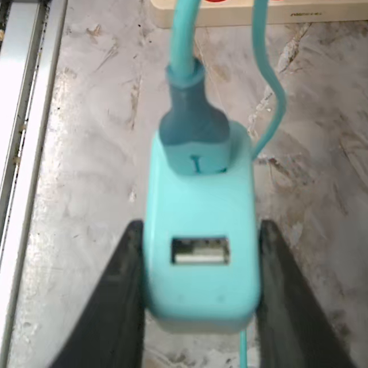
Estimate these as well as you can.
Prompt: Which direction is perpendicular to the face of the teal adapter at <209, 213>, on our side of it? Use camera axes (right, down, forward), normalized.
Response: [-0.02, -0.26, -0.97]

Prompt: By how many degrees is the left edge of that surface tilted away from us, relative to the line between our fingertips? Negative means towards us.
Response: -1

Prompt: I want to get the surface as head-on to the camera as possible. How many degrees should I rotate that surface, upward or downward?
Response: Turn it down by 12°.

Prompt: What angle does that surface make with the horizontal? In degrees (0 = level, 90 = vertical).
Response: 10°.

